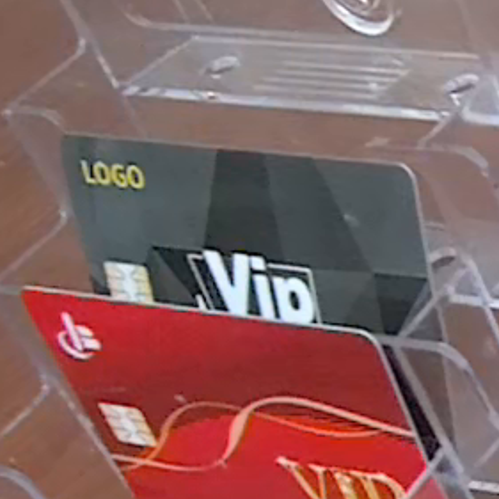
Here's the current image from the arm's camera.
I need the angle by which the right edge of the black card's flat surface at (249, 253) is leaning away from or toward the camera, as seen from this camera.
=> Toward by 47°.
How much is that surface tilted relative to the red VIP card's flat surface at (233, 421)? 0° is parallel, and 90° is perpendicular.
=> 8°.
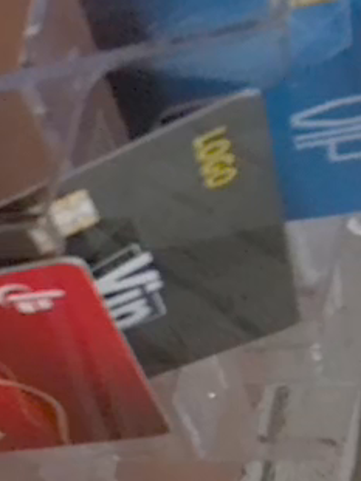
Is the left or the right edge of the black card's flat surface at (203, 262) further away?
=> Right.
